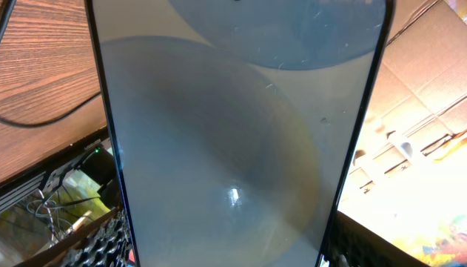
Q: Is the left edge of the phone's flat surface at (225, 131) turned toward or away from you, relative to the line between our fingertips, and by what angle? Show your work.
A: Normal (right, down, forward): (-0.02, 0.37, -0.93)
Line between the fingertips: (1.00, 0.01, 0.01)
Result: away by 1°
